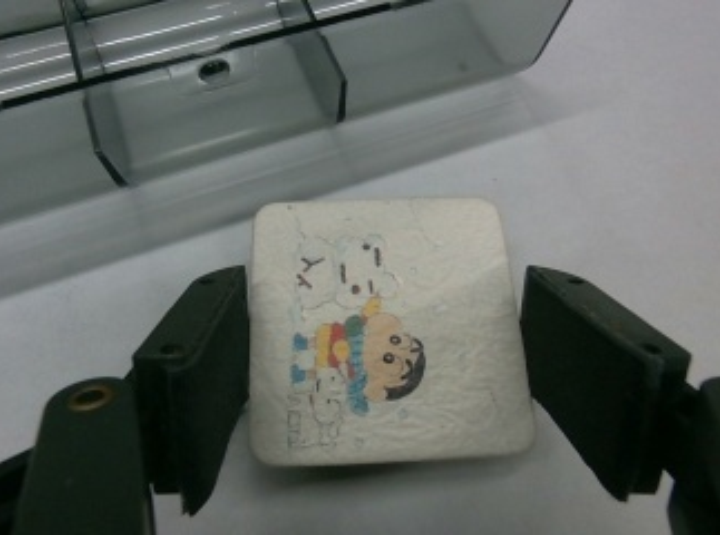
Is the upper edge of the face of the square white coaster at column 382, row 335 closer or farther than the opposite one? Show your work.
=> Normal (right, down, forward): [0.06, -0.35, -0.93]
Result: farther
